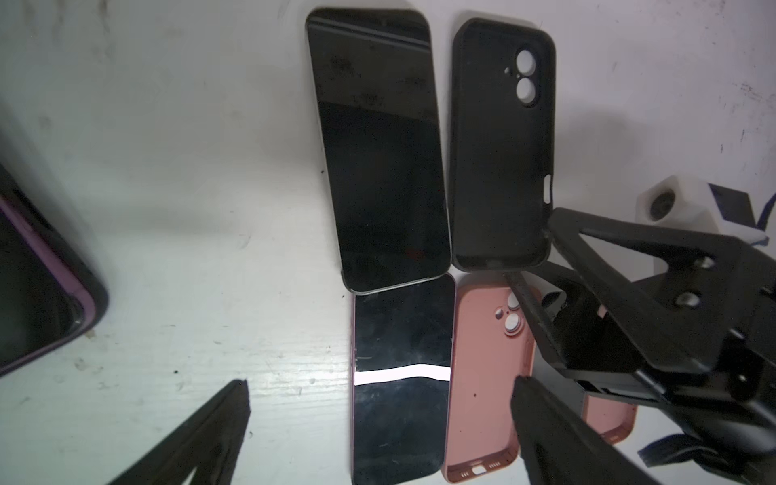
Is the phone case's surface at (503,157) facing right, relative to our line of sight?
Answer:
Yes.
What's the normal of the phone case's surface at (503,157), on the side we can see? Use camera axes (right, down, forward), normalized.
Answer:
(0.33, 0.16, -0.93)
